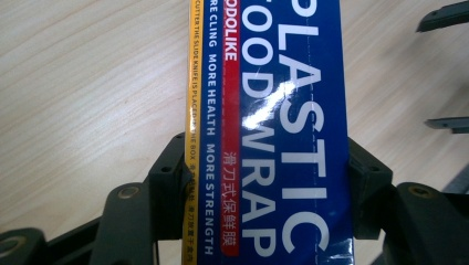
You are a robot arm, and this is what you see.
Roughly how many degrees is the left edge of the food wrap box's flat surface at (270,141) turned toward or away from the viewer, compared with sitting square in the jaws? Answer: Toward by 4 deg.
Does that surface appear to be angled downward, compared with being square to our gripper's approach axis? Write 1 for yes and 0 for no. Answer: 0
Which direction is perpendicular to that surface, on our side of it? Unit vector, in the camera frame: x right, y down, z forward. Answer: (0.06, -0.16, -0.98)
